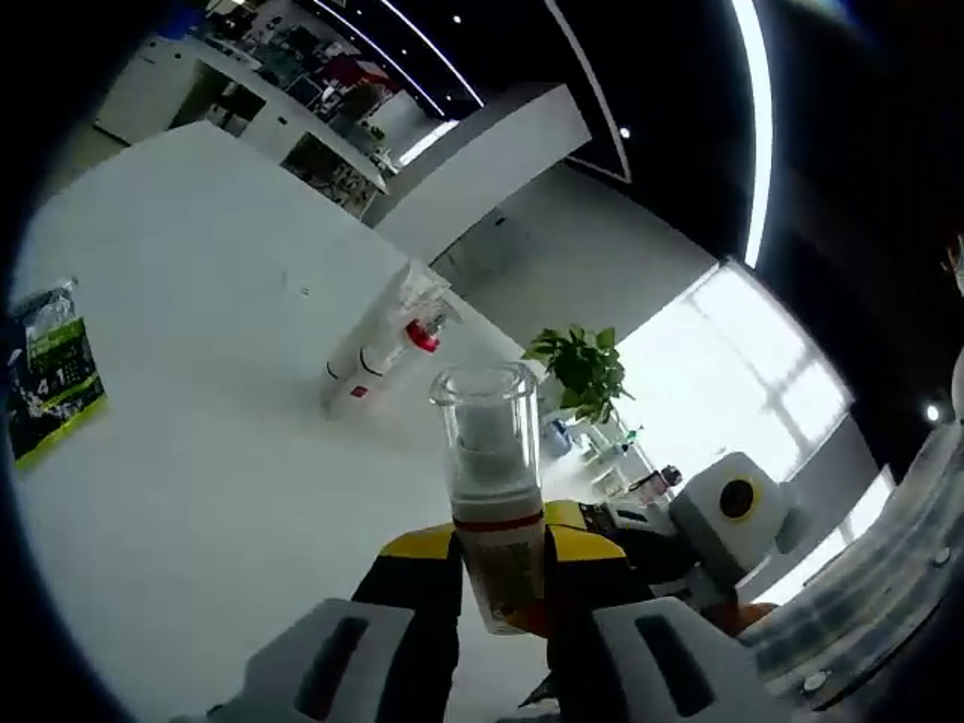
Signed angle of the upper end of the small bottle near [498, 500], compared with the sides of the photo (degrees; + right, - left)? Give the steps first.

Ends: upper [488, 365]; lower [509, 632]
Result: -4

